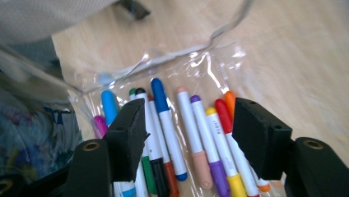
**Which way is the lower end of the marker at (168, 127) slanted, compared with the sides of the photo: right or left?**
Right.

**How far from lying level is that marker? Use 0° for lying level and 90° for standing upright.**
1 degree.

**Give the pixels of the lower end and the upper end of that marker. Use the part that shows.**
(183, 180) and (154, 78)

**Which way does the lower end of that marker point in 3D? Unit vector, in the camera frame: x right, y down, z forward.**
[0.28, 0.95, -0.15]

